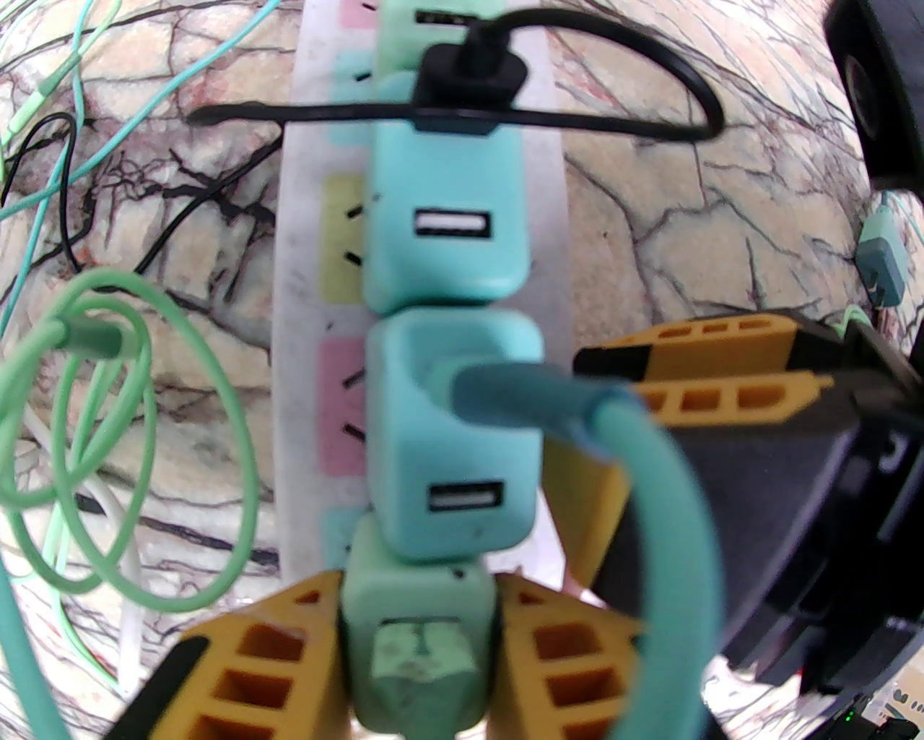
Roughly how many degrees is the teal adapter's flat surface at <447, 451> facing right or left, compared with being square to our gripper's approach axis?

5° right

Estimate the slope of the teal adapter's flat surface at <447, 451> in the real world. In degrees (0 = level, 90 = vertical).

2°

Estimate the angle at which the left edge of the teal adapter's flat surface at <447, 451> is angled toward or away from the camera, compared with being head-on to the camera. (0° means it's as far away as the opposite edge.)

11° toward the camera

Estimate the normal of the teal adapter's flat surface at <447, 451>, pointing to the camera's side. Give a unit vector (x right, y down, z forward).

[0.21, 0.05, -0.98]

